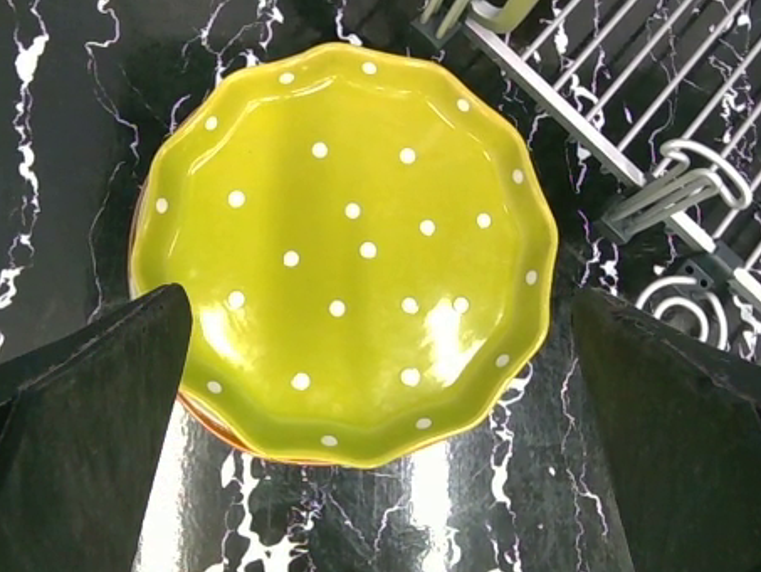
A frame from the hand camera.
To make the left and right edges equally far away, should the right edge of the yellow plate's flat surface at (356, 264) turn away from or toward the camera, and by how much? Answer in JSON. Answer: {"turn": "toward", "degrees": 4}
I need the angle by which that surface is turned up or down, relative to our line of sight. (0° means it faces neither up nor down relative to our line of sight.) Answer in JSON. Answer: {"direction": "up", "degrees": 3}
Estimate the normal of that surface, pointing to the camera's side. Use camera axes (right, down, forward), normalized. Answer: x=0.11, y=-0.02, z=-0.99
